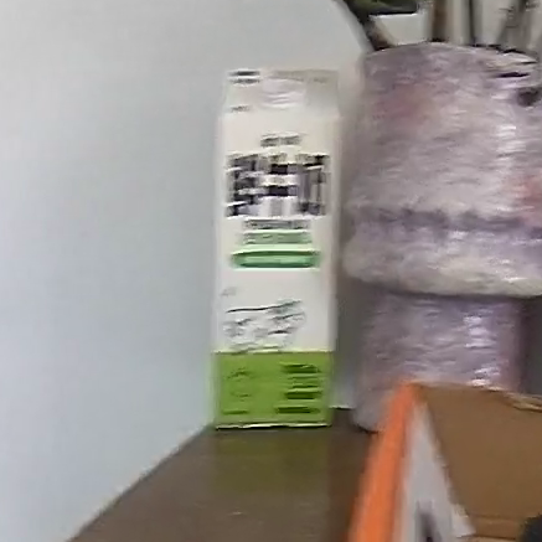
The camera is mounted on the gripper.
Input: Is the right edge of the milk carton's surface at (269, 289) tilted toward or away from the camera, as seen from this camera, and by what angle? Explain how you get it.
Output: Normal (right, down, forward): [-0.02, 0.04, -1.00]
Result: toward by 1°
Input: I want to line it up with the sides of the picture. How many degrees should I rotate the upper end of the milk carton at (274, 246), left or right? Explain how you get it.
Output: Ends: upper (276, 70); lower (275, 425)
Result: 0°
